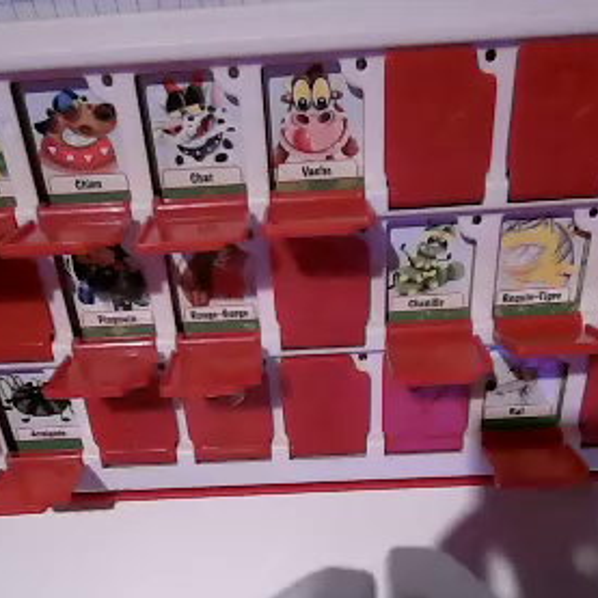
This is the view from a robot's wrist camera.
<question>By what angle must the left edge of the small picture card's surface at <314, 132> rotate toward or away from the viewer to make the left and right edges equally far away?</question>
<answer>Turn it toward the viewer by 2°</answer>
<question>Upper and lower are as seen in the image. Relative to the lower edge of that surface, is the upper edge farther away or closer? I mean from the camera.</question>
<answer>Closer</answer>
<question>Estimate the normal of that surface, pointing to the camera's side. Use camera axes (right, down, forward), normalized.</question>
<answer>x=-0.06, y=0.38, z=-0.92</answer>
